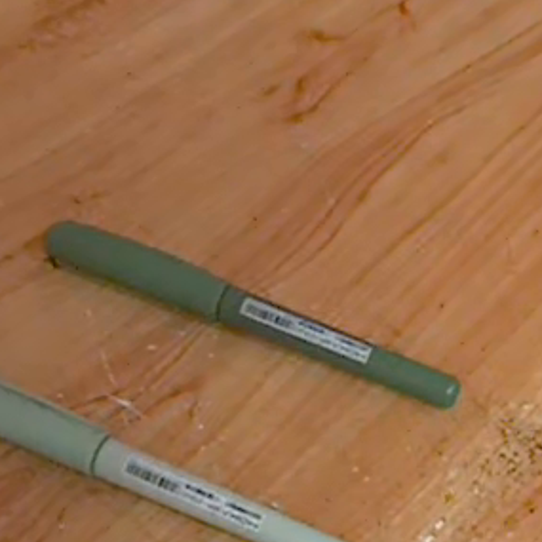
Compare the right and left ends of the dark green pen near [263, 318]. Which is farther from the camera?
The left end
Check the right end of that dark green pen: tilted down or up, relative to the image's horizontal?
Down
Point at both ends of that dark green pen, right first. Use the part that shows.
[459, 396] and [47, 232]
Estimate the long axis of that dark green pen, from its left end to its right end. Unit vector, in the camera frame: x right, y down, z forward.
x=0.91, y=0.33, z=-0.26
